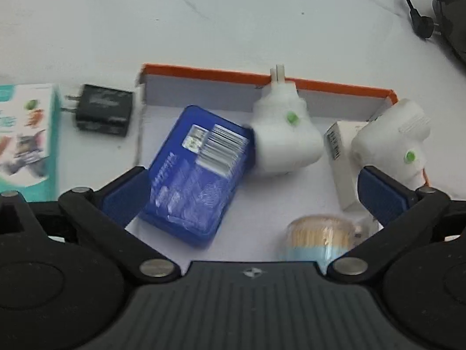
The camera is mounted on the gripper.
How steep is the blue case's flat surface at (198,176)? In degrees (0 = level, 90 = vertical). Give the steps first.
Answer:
Normal (right, down, forward): [0.21, -0.40, -0.89]
Up: [0.21, -0.40, -0.89]
Result: 0 deg
